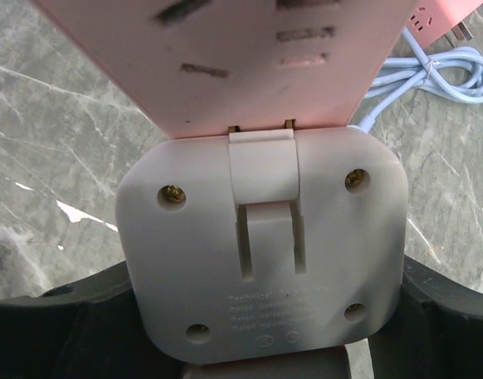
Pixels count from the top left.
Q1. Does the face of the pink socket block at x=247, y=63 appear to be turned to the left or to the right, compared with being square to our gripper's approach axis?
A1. to the right

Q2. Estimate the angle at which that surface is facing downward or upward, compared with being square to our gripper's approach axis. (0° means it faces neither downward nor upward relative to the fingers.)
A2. downward by 21°

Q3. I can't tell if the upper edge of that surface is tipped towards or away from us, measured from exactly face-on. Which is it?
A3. towards us

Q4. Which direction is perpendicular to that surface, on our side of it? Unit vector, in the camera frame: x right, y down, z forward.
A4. (0.08, 0.94, -0.34)

